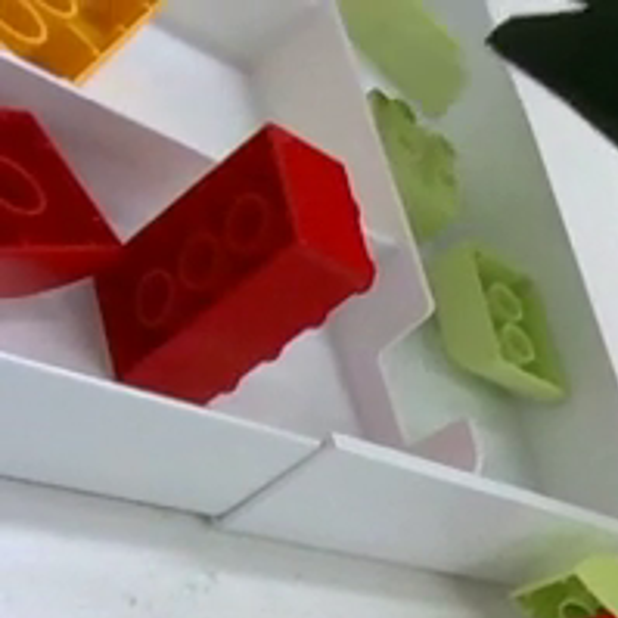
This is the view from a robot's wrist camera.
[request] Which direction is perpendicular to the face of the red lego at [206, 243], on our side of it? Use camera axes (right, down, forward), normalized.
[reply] [-0.76, -0.31, -0.58]
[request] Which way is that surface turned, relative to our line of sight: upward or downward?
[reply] up
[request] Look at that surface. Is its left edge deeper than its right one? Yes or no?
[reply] yes
